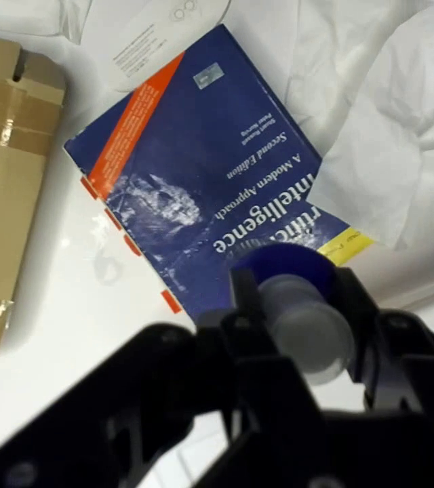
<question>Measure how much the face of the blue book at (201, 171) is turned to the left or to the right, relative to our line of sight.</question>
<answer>2 deg left.</answer>
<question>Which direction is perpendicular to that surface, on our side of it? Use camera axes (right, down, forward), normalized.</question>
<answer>x=0.00, y=0.08, z=-1.00</answer>
